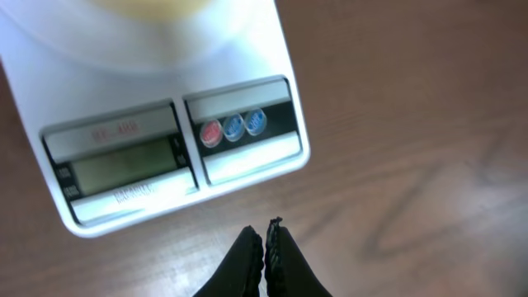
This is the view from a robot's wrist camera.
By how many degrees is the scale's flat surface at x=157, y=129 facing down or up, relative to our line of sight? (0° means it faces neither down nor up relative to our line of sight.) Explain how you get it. Normal (right, down, forward): x=0.32, y=0.09, z=-0.94
Result: 1° down
